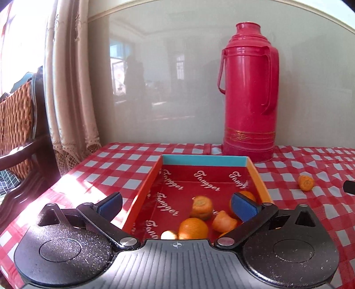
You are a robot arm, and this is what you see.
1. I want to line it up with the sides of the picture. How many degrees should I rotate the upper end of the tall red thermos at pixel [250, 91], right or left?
turn it 2 deg right
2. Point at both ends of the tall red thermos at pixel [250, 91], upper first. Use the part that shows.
[243, 21] and [247, 161]
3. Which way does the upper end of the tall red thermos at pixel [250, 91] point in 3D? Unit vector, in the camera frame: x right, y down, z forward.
(-0.09, -0.93, -0.35)
